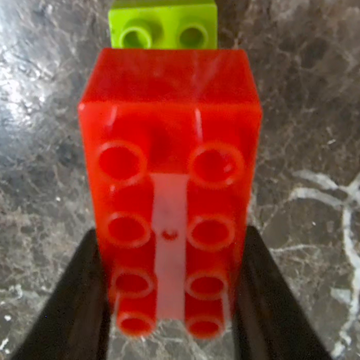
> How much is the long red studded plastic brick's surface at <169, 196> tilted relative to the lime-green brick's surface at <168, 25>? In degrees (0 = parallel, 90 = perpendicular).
2 degrees
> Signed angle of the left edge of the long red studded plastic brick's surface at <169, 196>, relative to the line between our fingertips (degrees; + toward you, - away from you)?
-1
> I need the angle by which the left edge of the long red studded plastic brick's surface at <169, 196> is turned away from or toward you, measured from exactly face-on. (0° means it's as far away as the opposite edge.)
away from me by 2 degrees
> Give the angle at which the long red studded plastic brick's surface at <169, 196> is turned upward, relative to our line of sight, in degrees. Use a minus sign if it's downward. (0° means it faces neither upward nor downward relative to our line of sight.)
-47
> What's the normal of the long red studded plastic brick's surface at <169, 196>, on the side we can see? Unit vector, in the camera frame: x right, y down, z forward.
x=0.00, y=0.71, z=-0.71
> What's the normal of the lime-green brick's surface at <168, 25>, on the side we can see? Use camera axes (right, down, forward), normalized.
x=0.01, y=0.69, z=-0.73
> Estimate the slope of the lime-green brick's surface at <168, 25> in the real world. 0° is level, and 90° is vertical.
1 degree
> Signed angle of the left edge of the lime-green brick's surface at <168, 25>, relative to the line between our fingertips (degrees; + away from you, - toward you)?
0
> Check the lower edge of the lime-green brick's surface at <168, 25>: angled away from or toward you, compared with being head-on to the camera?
away from me
